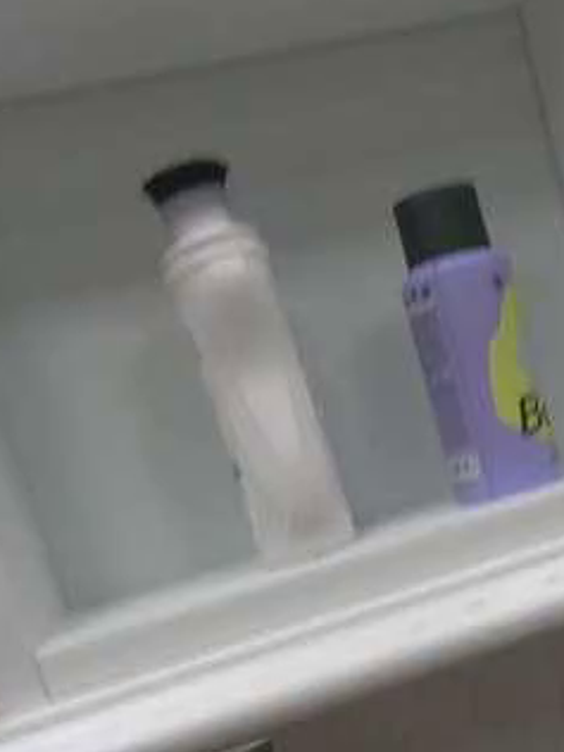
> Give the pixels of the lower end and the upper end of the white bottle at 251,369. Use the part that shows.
312,556 and 184,163
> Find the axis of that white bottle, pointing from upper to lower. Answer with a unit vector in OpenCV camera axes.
(0.30, 0.95, -0.08)
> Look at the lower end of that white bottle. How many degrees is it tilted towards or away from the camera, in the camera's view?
Towards the camera by 5°.
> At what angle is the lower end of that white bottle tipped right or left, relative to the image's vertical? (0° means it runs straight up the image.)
Right by 18°.
